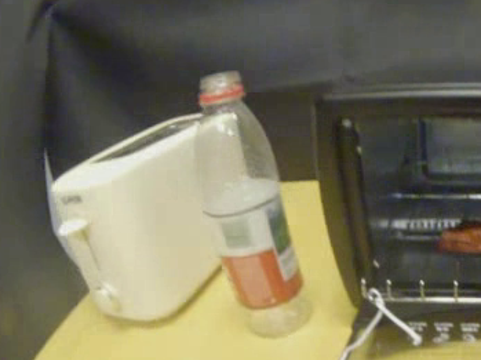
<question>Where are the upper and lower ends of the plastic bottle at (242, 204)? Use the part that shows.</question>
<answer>(218, 72) and (287, 333)</answer>
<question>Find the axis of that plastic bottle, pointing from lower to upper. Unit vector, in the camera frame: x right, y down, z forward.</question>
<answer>(-0.24, -0.95, -0.22)</answer>
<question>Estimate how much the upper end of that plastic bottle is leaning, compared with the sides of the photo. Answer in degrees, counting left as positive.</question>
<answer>15</answer>
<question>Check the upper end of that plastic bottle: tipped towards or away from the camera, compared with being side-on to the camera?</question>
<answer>towards</answer>
